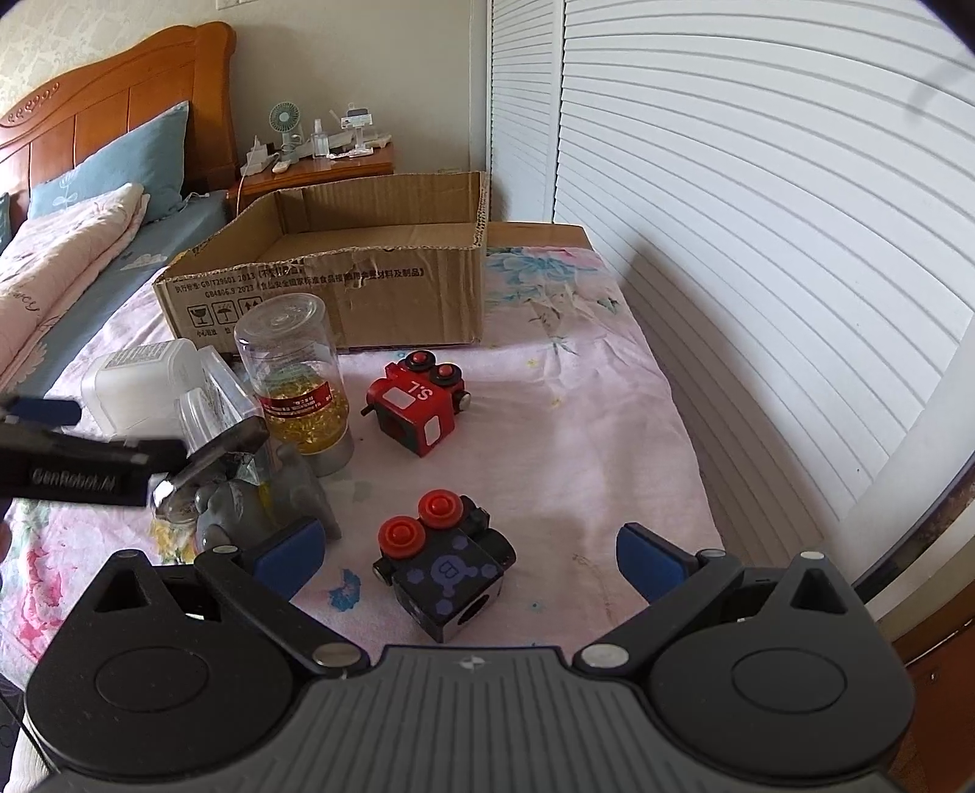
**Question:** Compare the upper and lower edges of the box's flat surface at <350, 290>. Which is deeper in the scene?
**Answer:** the lower edge

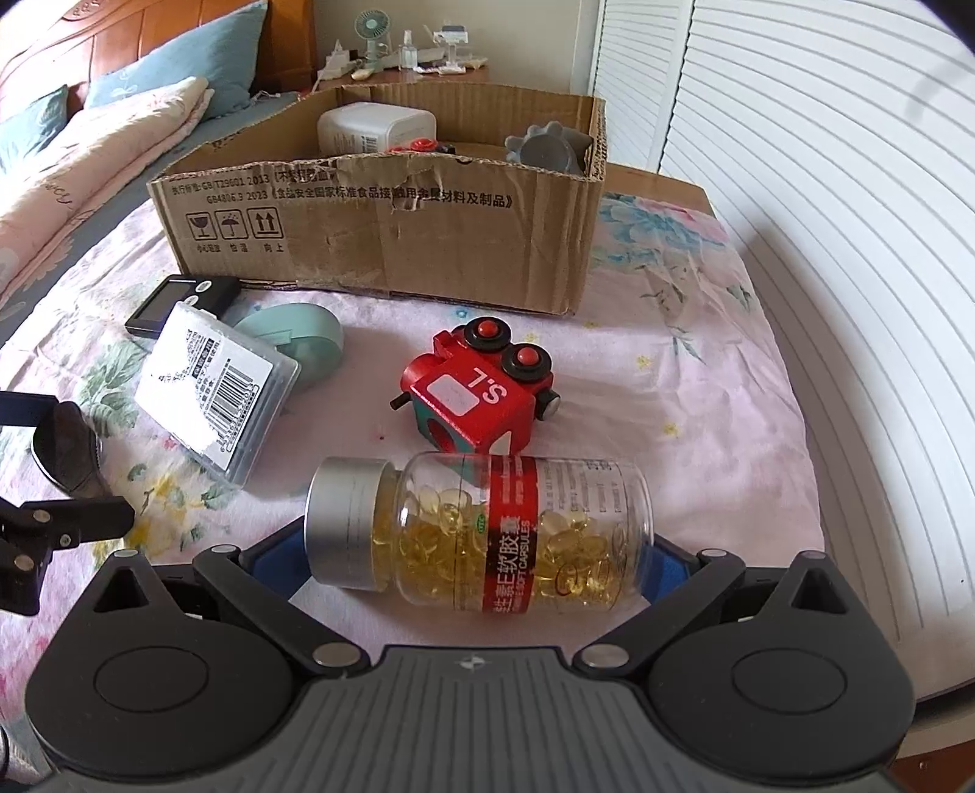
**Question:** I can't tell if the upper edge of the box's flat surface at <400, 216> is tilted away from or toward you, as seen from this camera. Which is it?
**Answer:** toward me

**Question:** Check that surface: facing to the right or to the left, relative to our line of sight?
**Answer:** to the left

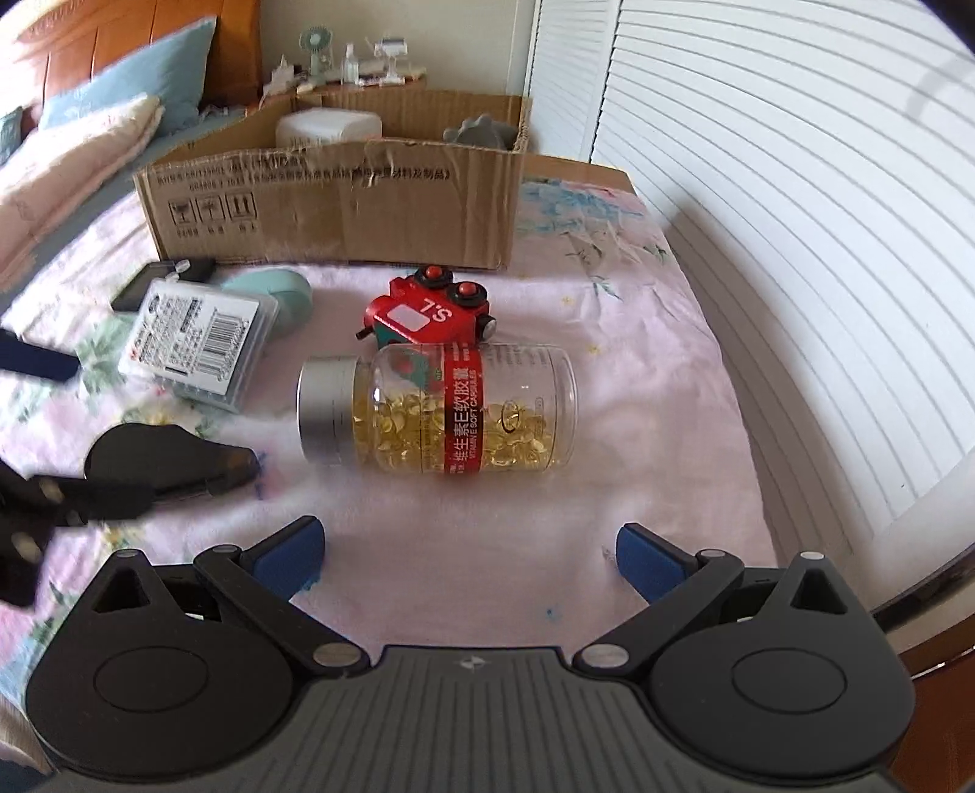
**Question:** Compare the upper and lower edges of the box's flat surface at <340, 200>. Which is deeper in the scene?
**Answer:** the lower edge

